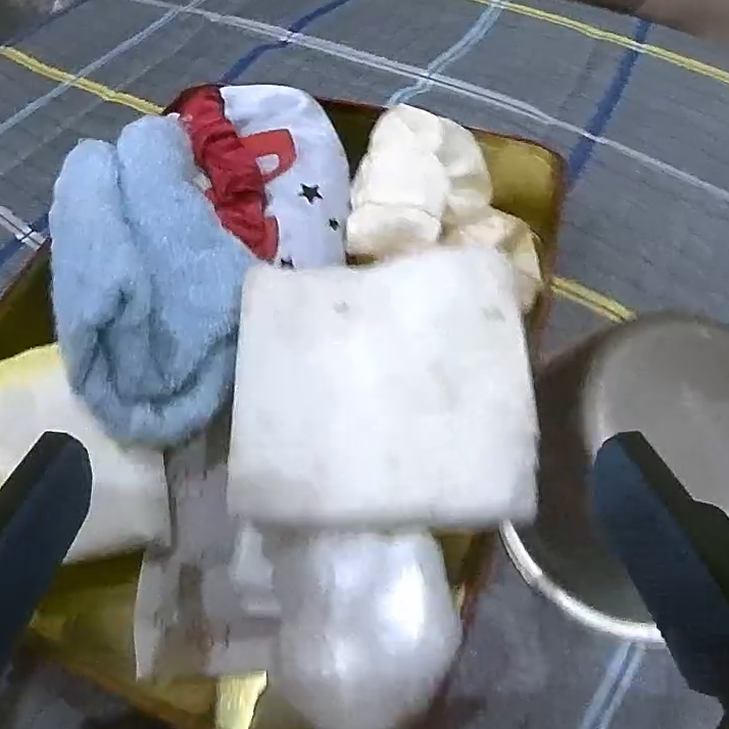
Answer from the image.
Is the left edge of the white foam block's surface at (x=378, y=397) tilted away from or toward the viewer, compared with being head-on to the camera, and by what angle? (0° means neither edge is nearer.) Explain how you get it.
Normal (right, down, forward): [-0.13, -0.40, -0.91]
Result: away by 7 degrees

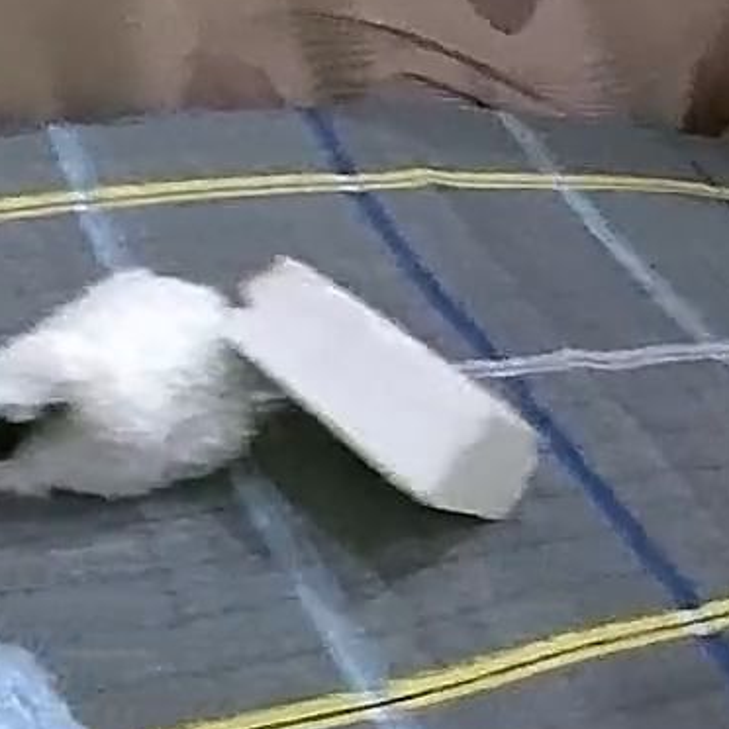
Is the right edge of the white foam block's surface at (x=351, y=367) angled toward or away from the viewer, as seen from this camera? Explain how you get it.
Normal (right, down, forward): [-0.30, -0.35, -0.89]
Result: toward

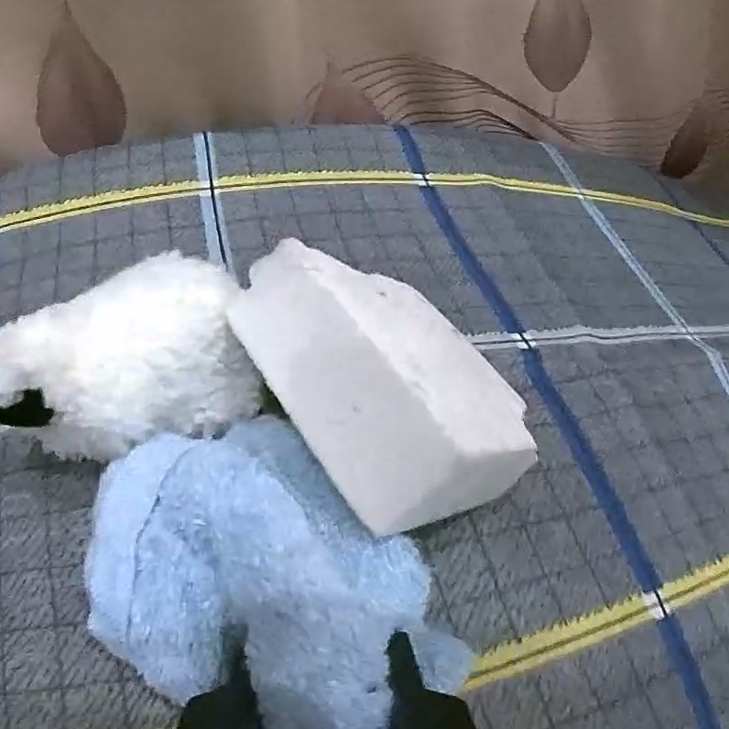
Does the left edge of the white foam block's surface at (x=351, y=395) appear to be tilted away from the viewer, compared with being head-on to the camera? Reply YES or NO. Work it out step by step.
Normal (right, down, forward): [-0.44, -0.22, -0.87]
Result: YES

